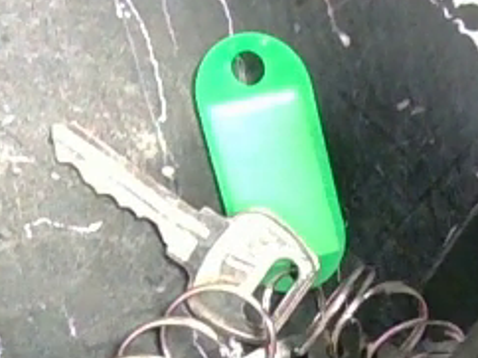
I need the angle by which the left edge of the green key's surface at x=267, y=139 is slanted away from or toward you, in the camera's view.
Toward by 8 deg
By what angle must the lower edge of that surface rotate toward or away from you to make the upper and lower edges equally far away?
Turn it away from me by 8 deg
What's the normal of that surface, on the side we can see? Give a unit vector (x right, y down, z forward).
[0.10, -0.09, -0.99]
